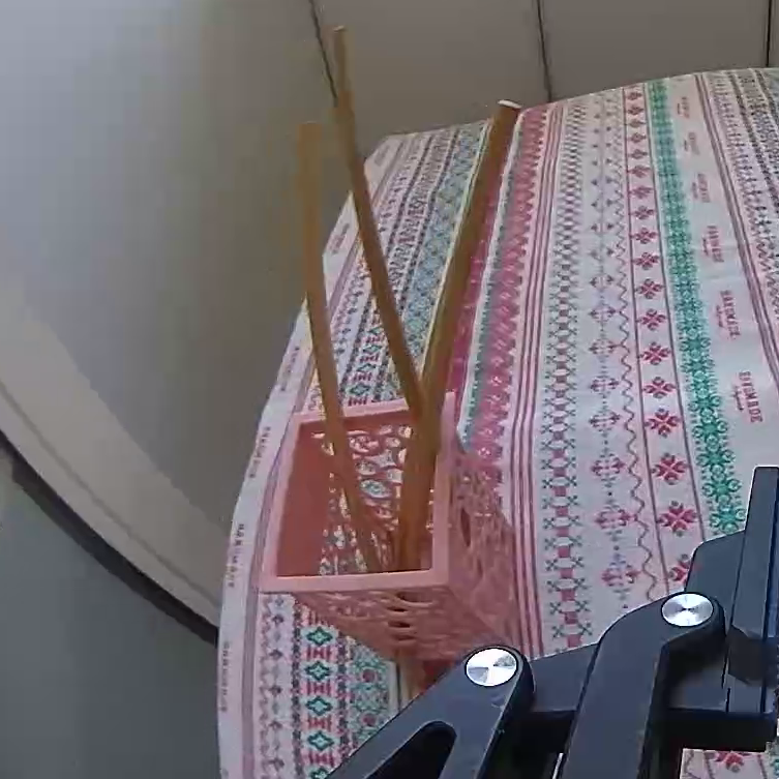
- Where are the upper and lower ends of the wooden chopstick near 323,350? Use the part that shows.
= 309,123 and 375,572
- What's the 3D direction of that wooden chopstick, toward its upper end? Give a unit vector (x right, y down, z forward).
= x=-0.15, y=-0.95, z=-0.26
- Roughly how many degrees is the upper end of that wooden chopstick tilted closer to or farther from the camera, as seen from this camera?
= Closer by 12°.
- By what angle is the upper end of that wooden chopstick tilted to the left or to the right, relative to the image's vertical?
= Left by 8°.
